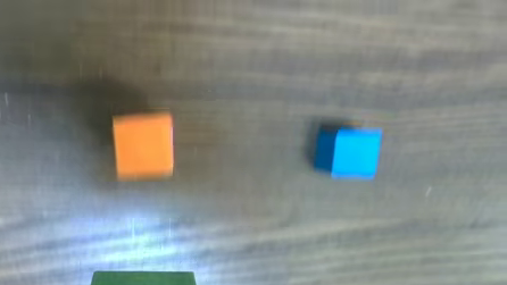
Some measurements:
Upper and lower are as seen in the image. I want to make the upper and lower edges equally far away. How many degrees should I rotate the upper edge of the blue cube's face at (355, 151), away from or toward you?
turn it 4 degrees away from me
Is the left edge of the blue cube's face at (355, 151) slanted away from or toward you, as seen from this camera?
toward me
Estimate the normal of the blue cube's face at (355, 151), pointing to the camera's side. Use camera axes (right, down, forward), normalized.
x=0.22, y=0.02, z=-0.98
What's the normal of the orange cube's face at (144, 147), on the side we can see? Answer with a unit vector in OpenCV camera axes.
x=0.23, y=-0.04, z=-0.97
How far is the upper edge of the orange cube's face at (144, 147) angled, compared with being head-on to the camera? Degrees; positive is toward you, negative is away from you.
-2
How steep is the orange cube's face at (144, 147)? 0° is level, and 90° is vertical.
4 degrees
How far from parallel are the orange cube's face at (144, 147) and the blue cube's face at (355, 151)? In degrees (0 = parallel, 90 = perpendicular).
4 degrees
